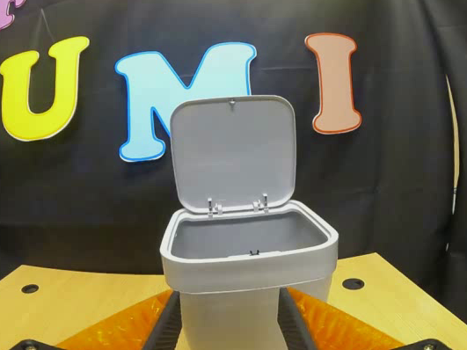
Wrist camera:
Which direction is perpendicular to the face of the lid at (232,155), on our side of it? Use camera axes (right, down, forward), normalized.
(0.11, 0.28, -0.95)
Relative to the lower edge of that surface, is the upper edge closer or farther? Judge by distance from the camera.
Closer
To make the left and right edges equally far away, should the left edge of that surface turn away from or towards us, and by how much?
Turn it 6° away from us
